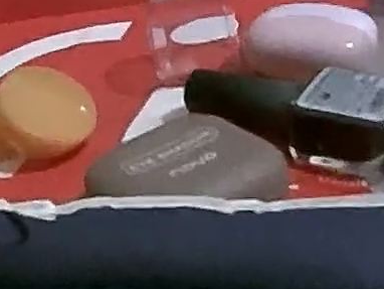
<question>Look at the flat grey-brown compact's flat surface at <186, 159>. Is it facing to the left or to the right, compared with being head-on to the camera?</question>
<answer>Left</answer>
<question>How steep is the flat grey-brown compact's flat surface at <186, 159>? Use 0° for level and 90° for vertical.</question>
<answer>2°</answer>
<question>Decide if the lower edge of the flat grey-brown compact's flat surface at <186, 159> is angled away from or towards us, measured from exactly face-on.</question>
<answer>Towards</answer>
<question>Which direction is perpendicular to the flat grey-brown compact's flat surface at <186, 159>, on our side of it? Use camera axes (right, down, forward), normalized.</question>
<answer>[-0.15, -0.85, -0.50]</answer>
